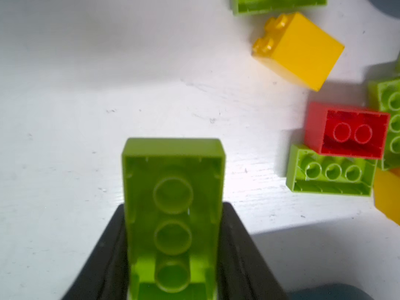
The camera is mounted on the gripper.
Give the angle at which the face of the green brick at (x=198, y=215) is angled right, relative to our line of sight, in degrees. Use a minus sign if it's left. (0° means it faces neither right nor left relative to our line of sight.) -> 4
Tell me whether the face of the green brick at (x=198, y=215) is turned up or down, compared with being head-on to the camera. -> down
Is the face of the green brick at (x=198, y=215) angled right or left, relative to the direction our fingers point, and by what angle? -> left by 2°
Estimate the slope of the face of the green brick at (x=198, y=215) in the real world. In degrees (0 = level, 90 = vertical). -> 6°
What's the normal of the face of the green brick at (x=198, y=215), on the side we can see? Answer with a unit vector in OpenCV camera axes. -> x=0.07, y=0.43, z=-0.90
